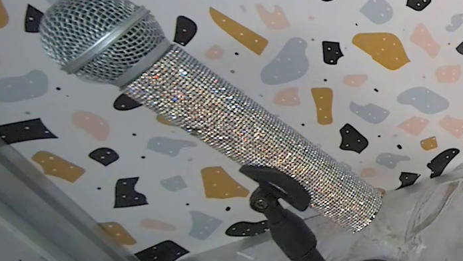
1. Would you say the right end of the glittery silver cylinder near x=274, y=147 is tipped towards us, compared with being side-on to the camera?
no
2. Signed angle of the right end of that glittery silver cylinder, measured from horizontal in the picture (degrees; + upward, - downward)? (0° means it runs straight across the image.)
-32
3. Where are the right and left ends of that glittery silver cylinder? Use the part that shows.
x=377, y=212 and x=146, y=67
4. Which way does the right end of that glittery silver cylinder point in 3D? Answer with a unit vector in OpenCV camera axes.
[0.78, 0.60, 0.19]
